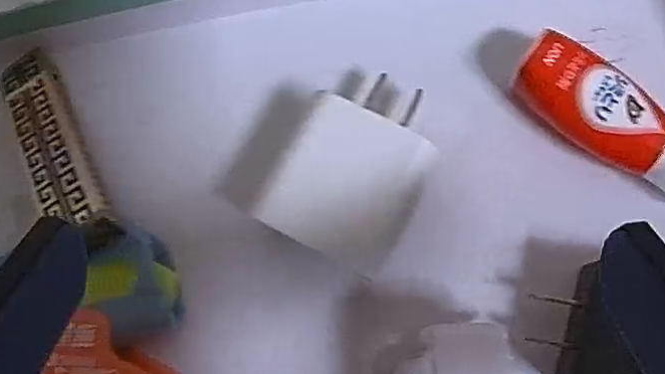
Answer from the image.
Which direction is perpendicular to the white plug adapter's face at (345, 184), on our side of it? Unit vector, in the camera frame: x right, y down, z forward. x=-0.09, y=-0.18, z=-0.98
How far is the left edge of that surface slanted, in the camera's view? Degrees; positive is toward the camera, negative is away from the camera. -4
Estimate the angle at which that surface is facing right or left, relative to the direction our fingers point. 7 degrees left
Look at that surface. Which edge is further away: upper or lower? the upper edge
